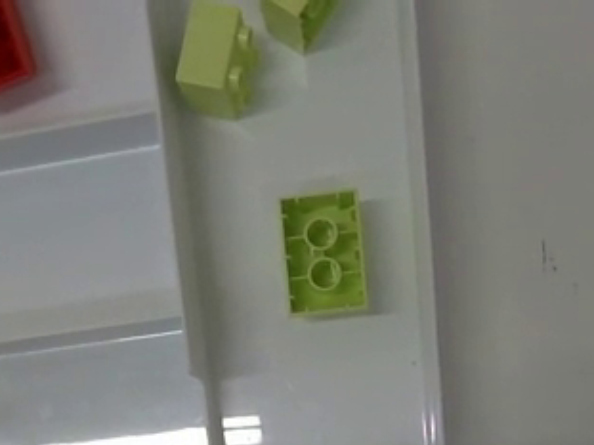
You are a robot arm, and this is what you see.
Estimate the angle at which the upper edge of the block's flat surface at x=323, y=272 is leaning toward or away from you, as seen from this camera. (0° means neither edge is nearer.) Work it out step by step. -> Normal (right, down, forward): x=-0.10, y=-0.29, z=-0.95
Result: away from me by 14 degrees
